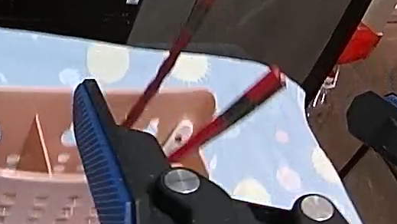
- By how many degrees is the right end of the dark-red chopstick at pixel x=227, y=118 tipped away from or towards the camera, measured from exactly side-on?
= 19° towards
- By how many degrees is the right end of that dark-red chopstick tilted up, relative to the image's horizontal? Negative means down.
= 38
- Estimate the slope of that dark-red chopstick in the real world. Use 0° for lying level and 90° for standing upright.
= 65°
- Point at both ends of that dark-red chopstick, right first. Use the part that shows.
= x=283, y=73 and x=170, y=160
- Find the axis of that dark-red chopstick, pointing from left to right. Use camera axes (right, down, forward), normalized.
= [0.75, -0.56, -0.35]
